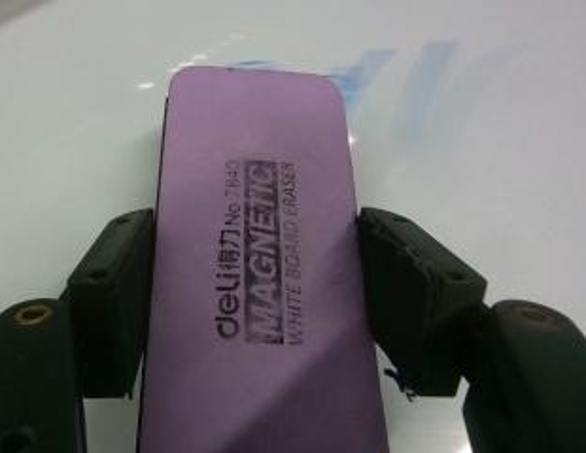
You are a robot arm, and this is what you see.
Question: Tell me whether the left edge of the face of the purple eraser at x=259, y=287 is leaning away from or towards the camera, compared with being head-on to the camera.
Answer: towards

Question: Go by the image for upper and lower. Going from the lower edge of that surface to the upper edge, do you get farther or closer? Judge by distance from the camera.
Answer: farther

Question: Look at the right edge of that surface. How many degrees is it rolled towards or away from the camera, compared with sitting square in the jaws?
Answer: 4° away

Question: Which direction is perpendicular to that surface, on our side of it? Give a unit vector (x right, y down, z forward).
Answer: x=0.23, y=-0.39, z=-0.89

